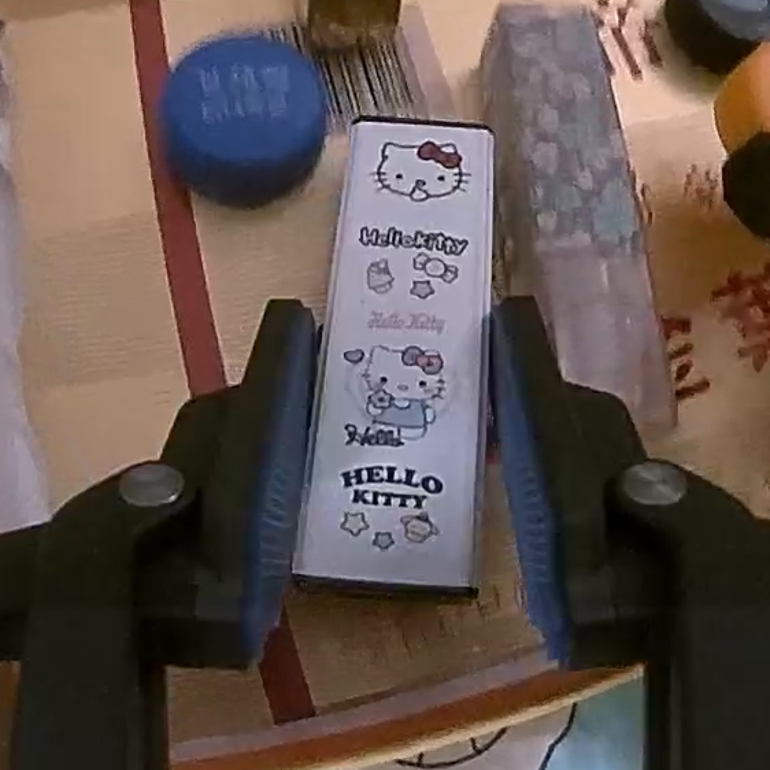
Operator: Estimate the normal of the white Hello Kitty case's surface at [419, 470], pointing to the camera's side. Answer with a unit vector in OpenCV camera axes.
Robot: (0.13, -0.24, -0.96)
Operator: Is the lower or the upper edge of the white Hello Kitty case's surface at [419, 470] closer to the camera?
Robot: Lower.
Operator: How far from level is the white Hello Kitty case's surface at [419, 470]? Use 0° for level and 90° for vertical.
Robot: 4 deg.
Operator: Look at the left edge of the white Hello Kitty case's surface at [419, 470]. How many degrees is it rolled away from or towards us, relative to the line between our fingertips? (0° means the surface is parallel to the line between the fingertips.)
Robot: Towards by 8 deg.
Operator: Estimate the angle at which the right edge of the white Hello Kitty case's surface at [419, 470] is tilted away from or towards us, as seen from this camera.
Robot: Away by 10 deg.
